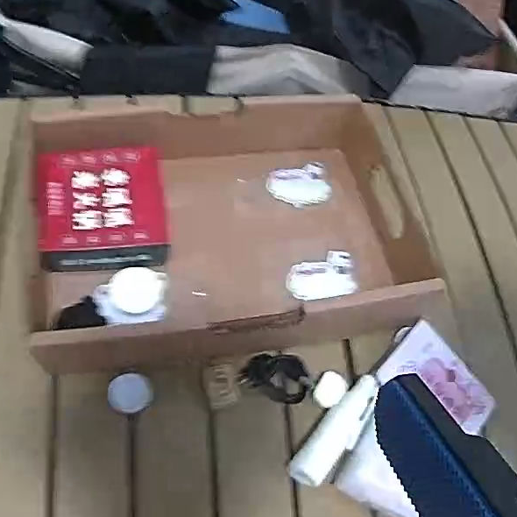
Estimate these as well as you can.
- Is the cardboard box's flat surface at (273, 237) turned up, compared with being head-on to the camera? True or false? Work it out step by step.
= Normal (right, down, forward): [0.18, -0.51, -0.84]
Result: true
